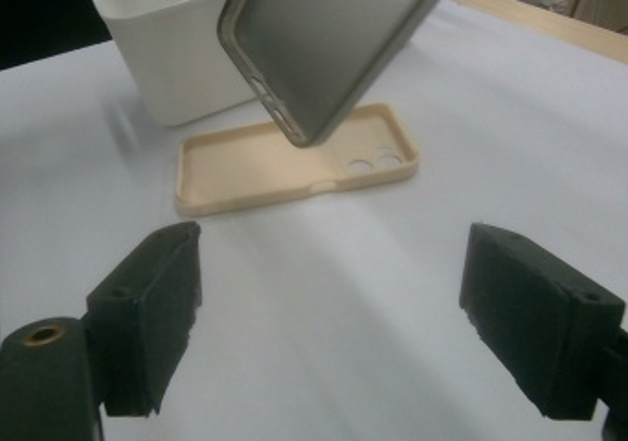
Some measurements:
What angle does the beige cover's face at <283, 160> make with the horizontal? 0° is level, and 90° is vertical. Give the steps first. Normal (right, down, forward): x=-0.06, y=-0.65, z=-0.76
Up: x=-0.06, y=-0.65, z=-0.75
Result: 1 deg.
